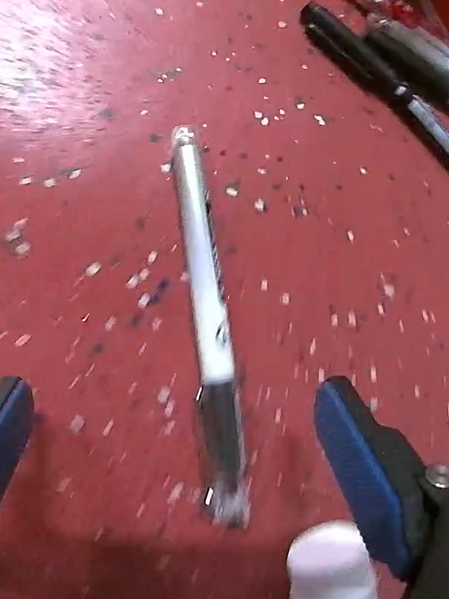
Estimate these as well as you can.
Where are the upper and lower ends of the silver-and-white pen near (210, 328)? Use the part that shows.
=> (184, 126) and (231, 529)
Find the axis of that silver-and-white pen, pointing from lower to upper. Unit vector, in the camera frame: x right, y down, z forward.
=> x=-0.12, y=-0.99, z=-0.04
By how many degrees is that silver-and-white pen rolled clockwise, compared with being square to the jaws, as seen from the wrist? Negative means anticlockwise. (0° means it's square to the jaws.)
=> -8
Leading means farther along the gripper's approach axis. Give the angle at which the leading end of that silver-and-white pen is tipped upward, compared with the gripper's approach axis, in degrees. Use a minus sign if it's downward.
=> 72
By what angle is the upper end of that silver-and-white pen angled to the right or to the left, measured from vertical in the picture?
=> 7 degrees to the left
